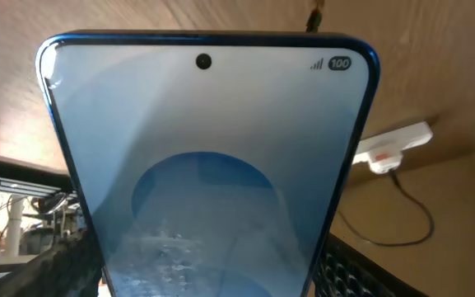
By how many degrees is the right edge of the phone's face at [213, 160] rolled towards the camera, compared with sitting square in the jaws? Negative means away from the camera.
3
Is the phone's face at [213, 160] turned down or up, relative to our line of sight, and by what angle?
32° down
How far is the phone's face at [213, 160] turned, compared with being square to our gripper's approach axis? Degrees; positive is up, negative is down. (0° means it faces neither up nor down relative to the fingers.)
-3
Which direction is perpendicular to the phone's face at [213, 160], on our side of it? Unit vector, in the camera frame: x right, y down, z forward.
x=0.03, y=0.48, z=-0.87
